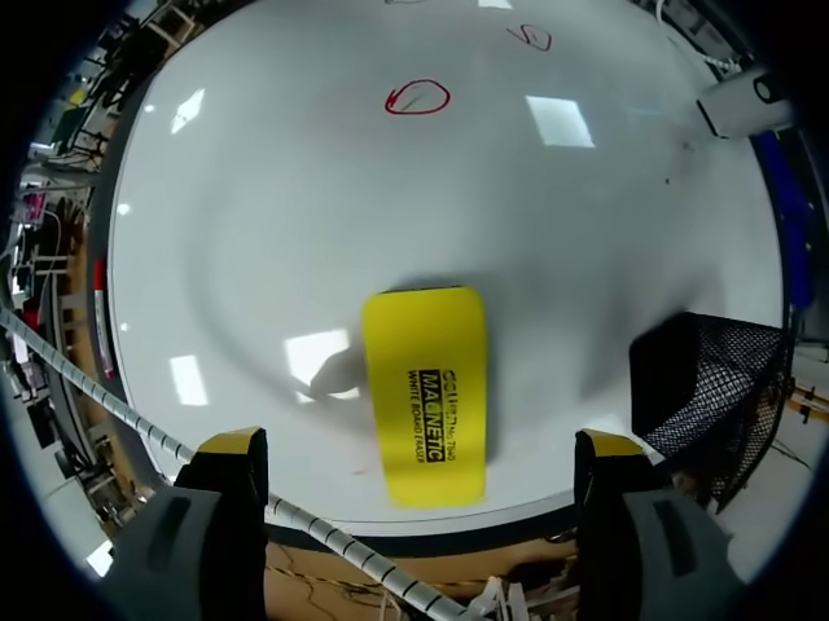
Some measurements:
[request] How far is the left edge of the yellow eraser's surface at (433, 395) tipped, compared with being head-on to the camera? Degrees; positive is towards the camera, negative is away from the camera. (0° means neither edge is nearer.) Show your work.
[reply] Normal (right, down, forward): [-0.07, 0.08, -0.99]
Result: 0
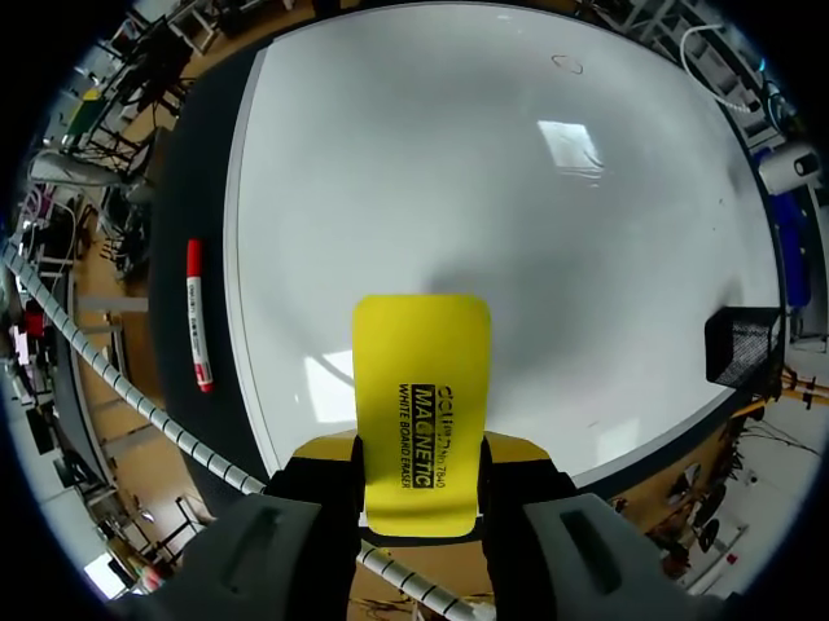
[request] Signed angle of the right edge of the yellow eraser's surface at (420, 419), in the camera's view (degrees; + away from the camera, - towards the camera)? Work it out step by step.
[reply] Normal (right, down, forward): [-0.02, -0.03, -1.00]
Result: 0
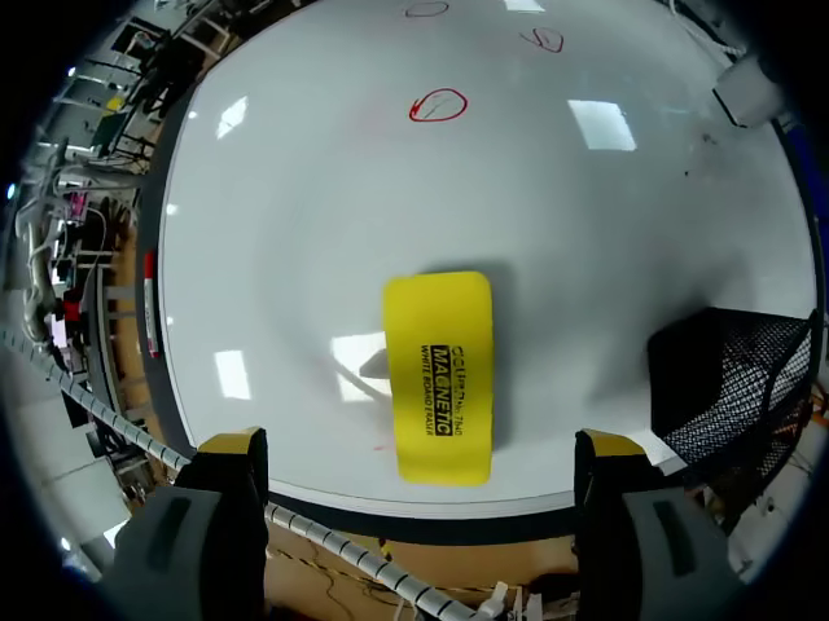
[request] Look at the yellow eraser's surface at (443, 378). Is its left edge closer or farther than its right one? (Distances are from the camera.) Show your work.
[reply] Normal (right, down, forward): [-0.27, 0.06, -0.96]
Result: Farther.
